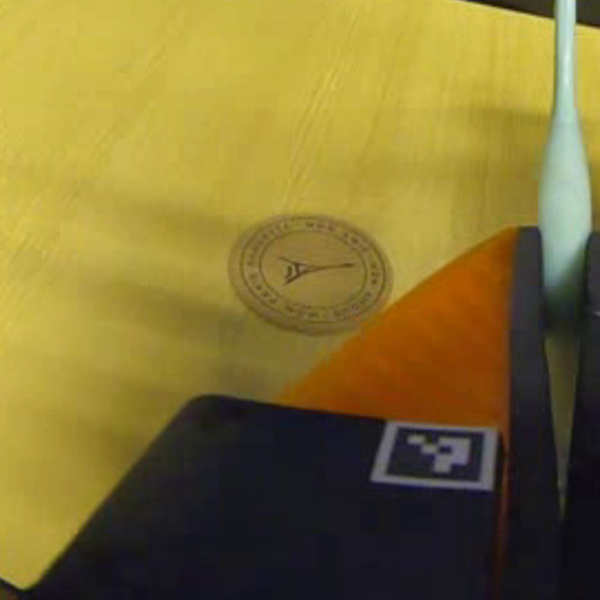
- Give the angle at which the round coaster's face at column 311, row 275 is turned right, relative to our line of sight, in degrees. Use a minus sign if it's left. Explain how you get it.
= Normal (right, down, forward): x=0.03, y=-0.43, z=-0.90
Result: 3
